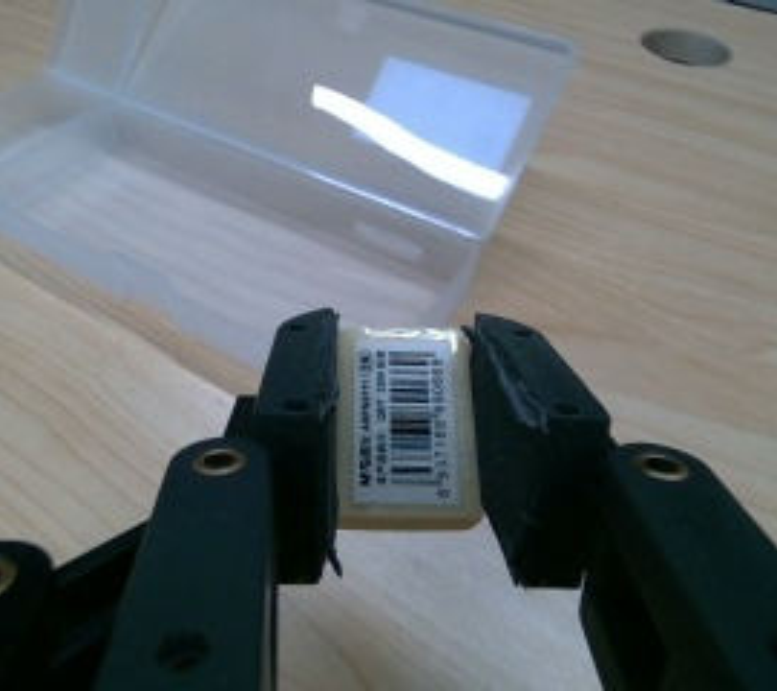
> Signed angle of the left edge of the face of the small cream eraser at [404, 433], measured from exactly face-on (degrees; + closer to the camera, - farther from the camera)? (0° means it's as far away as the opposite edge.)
7
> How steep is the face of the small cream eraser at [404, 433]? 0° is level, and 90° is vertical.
14°.
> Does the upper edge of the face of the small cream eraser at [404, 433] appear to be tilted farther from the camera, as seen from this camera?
Yes.
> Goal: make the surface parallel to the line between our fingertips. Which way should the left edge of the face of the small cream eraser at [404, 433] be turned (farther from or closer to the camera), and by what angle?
Turn it farther from the camera by 2°.
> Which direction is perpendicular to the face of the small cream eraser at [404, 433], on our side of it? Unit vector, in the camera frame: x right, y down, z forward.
[0.09, -0.46, -0.88]
